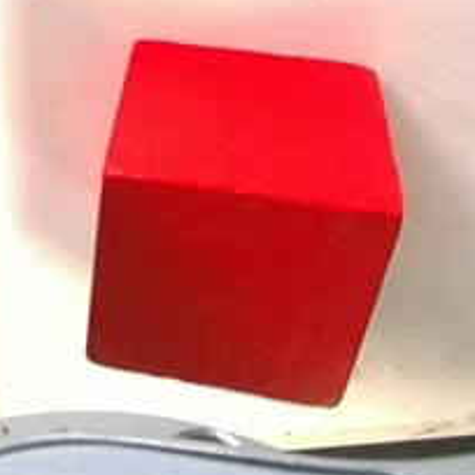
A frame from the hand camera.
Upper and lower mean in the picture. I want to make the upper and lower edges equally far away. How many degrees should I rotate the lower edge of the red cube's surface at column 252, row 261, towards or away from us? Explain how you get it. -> Normal (right, down, forward): x=-0.02, y=0.55, z=-0.84
Result: turn it 35 deg towards us
